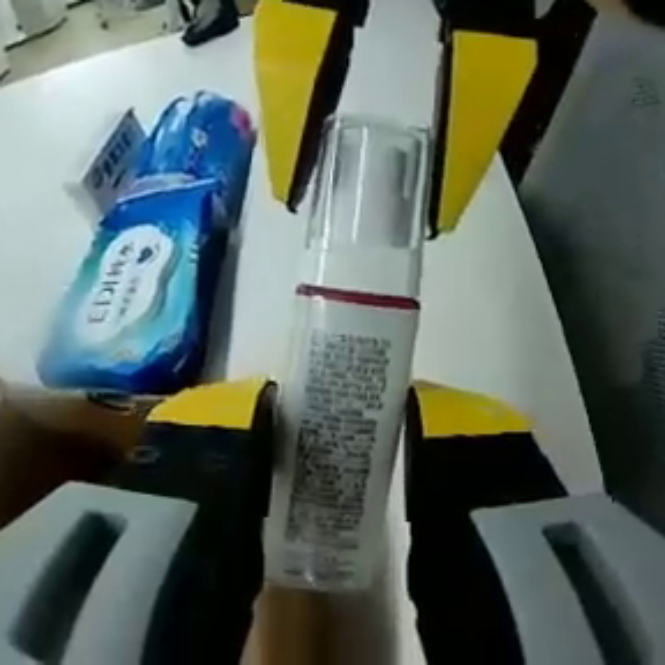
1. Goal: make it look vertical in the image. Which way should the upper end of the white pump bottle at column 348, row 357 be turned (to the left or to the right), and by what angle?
Turn it to the left by 8°.
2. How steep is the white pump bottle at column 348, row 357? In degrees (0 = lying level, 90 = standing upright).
29°.
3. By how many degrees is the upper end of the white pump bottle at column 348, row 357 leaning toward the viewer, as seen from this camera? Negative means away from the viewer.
4
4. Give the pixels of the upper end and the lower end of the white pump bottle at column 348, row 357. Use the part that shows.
column 379, row 117 and column 313, row 592
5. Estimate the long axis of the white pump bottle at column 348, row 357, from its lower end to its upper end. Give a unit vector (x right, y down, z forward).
[0.14, -0.99, -0.01]
